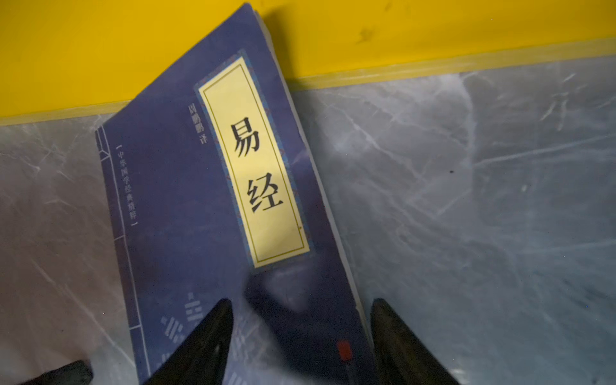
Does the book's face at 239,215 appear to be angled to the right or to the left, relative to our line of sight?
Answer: to the left
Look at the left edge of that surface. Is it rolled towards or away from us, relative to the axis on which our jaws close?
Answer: away from us
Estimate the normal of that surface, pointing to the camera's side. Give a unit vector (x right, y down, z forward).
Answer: x=-0.28, y=0.03, z=-0.96
